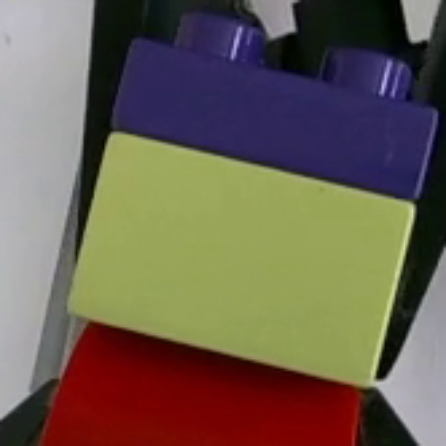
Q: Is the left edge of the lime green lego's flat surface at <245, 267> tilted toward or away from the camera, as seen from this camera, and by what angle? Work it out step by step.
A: Normal (right, down, forward): x=-0.06, y=-0.04, z=-1.00
Result: away from the camera by 2°
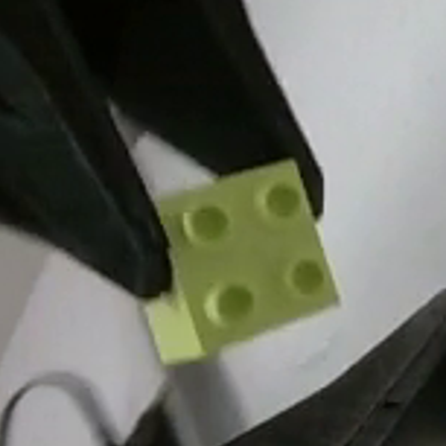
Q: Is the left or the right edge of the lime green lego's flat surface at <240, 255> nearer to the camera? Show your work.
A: Normal (right, down, forward): x=0.18, y=-0.12, z=-0.98
Result: the left edge
